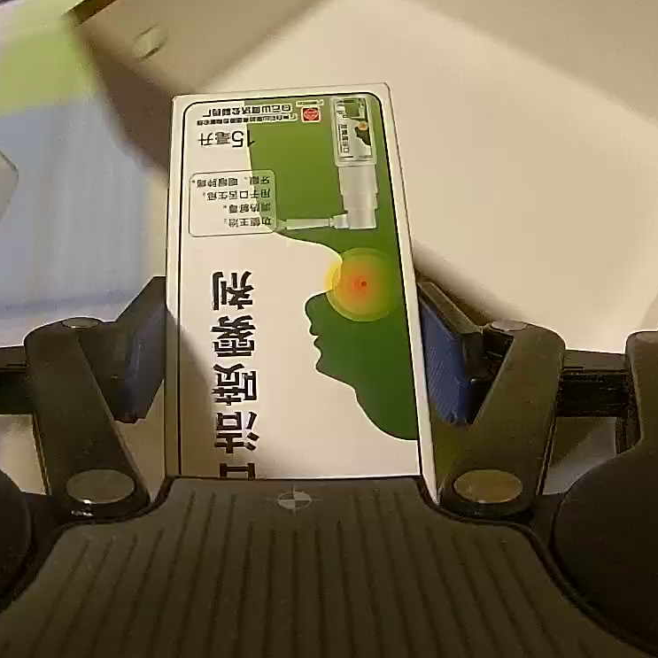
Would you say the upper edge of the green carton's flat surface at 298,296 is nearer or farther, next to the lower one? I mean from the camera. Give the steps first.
Normal (right, down, forward): (0.02, -0.25, -0.97)
Result: Farther
